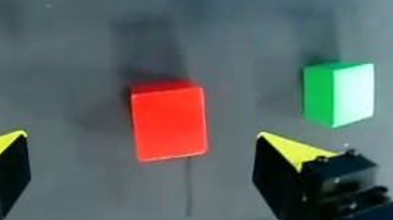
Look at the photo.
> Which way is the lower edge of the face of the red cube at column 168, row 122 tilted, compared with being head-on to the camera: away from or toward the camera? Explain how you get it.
Normal (right, down, forward): (0.22, 0.19, -0.96)
Result: away from the camera
